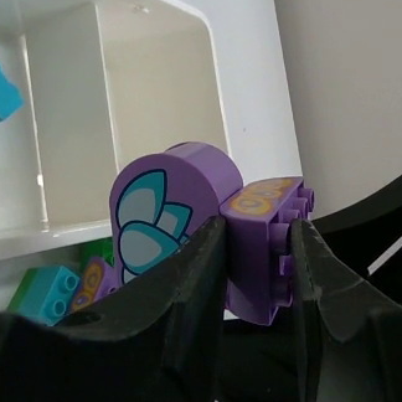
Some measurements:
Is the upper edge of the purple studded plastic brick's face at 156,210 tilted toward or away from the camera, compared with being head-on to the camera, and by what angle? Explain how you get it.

Normal (right, down, forward): x=-0.41, y=0.14, z=-0.90
Result: 10 degrees toward the camera

